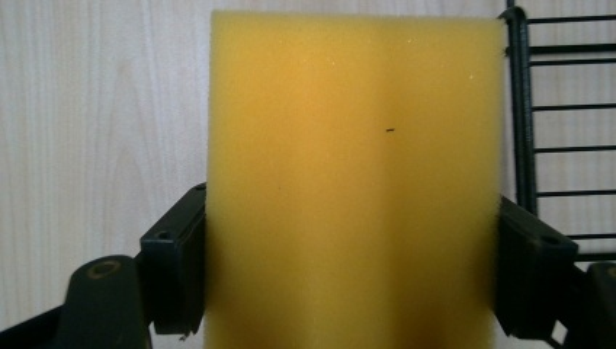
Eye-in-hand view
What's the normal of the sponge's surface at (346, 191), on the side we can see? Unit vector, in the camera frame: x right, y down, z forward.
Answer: (0.02, 0.08, -1.00)
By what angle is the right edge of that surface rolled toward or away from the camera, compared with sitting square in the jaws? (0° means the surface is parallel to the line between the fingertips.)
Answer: 1 deg away
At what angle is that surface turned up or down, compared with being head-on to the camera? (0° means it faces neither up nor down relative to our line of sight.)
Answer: 8 deg down
